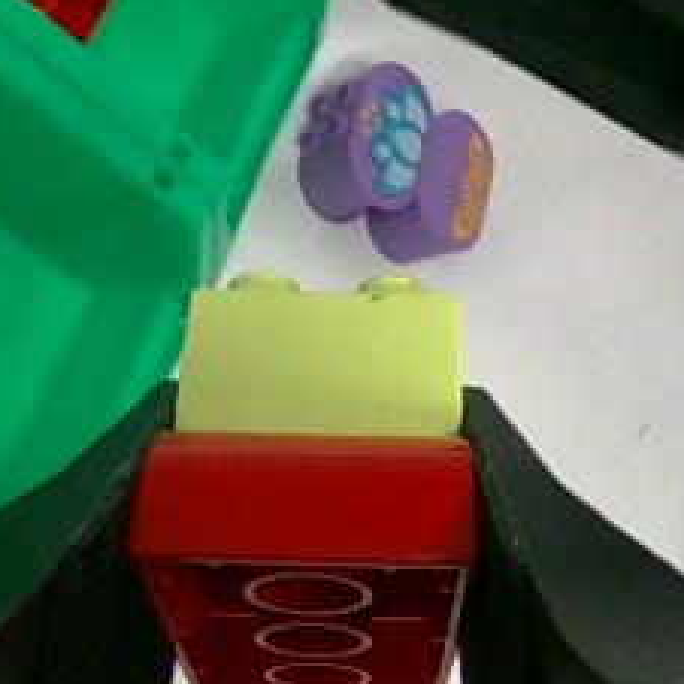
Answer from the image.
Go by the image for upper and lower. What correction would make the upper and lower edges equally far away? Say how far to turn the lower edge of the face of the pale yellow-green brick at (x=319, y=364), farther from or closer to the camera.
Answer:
turn it farther from the camera by 25 deg
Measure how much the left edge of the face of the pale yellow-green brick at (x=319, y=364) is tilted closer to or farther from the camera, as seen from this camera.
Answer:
farther from the camera by 2 deg
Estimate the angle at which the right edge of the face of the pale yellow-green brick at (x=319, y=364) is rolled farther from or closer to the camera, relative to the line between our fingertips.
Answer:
farther from the camera by 1 deg
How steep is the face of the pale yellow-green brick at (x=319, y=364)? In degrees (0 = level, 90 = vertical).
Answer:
45 deg
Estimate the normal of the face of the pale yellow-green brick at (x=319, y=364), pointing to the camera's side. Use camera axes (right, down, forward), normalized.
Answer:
(-0.01, -0.44, -0.90)
